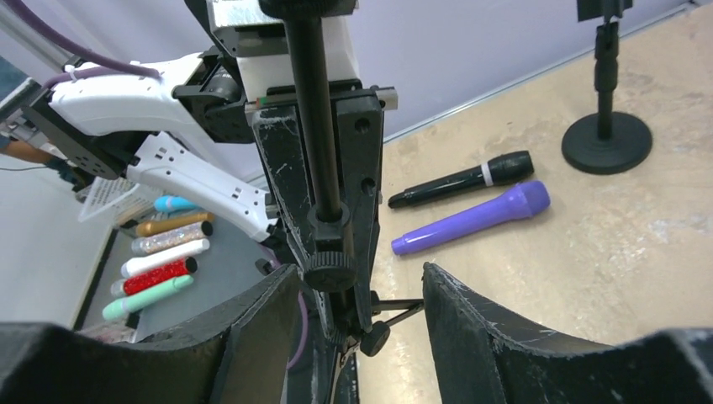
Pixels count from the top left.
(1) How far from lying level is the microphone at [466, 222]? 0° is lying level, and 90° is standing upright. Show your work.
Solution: Ends: left [392, 249]; right [547, 193]
Axis, right to left (right, down, forward): (-0.85, 0.36, 0.38)
Up: (-0.45, -0.56, -0.70)
Result: 5°
